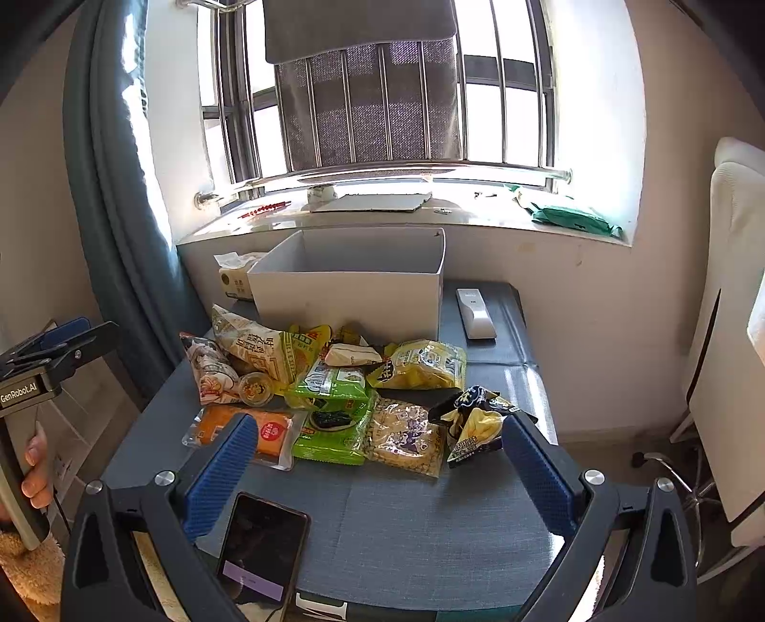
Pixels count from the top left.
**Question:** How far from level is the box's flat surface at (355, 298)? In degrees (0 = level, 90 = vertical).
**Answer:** 90°.

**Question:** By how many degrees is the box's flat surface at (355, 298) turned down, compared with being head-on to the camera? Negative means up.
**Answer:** 32

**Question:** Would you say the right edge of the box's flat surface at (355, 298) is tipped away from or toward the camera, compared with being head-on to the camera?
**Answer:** Toward.

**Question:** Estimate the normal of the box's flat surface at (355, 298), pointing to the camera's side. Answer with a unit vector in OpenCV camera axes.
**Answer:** [-0.17, 0.54, -0.82]

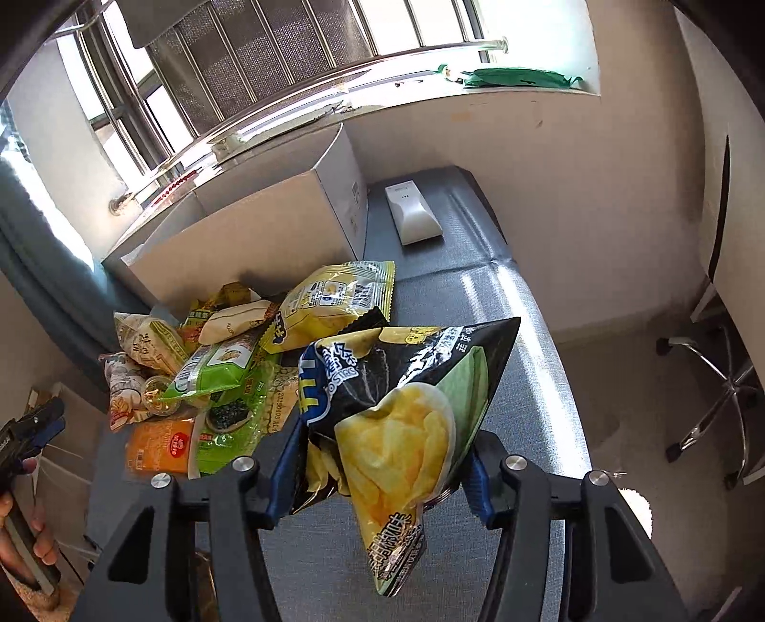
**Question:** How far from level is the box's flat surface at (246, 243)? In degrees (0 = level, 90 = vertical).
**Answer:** 90°.

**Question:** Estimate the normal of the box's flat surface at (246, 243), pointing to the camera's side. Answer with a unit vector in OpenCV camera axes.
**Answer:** [0.03, 0.74, -0.67]

